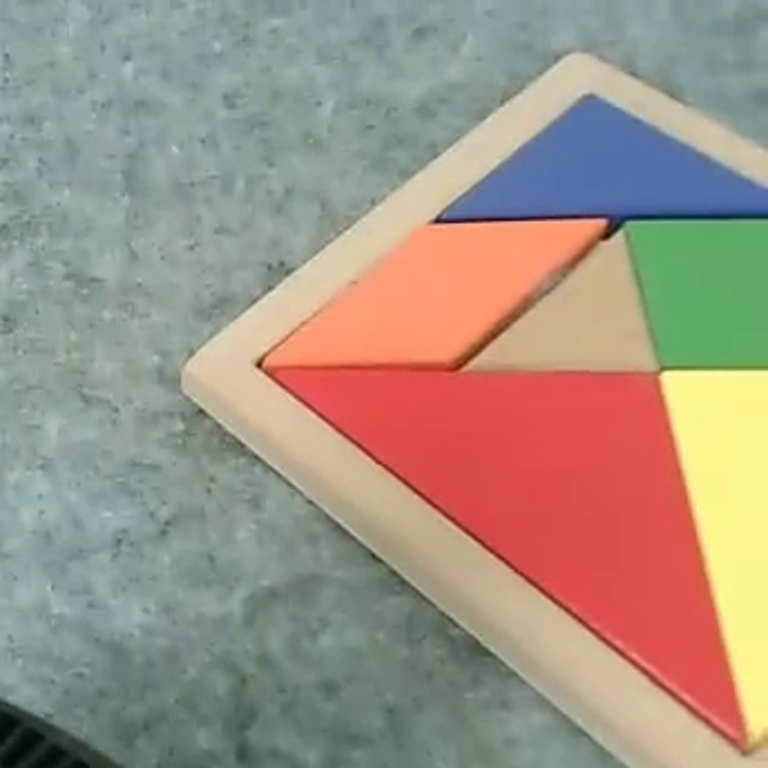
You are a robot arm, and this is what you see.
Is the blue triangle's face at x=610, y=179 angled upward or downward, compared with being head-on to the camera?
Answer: up
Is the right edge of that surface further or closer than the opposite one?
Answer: further
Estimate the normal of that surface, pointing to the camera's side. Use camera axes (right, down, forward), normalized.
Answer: x=0.14, y=-0.57, z=-0.81
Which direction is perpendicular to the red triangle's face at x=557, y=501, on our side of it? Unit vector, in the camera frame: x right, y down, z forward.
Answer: x=0.13, y=-0.58, z=-0.80
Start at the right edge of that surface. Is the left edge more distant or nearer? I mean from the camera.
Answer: nearer
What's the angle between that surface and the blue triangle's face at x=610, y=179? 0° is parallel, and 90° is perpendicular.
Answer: 1°
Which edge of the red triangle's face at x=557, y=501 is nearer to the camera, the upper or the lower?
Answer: lower
